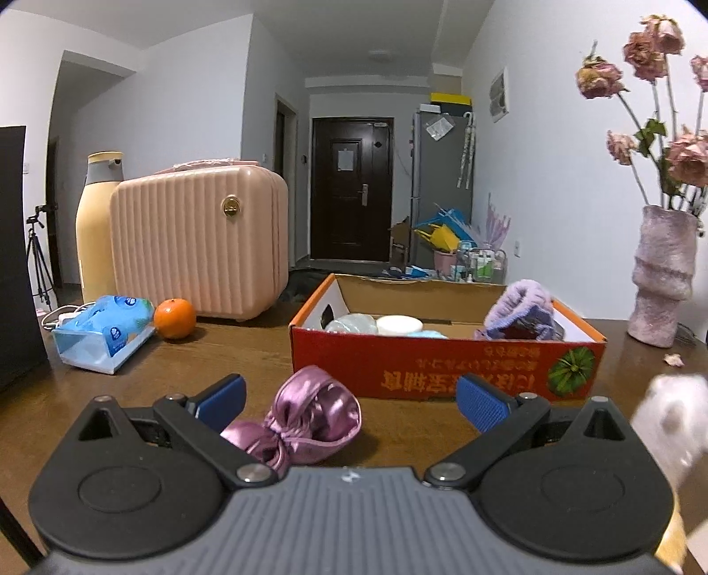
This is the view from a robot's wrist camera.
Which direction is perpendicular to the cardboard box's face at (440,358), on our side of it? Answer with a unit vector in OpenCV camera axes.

x=-0.11, y=0.31, z=-0.94

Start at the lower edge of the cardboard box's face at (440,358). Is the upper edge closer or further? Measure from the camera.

closer

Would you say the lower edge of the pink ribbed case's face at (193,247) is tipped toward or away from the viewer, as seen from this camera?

away

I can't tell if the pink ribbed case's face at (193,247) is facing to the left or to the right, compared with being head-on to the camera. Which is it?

left

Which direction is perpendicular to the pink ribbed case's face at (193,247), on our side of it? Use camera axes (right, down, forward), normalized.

x=-0.07, y=0.26, z=-0.96

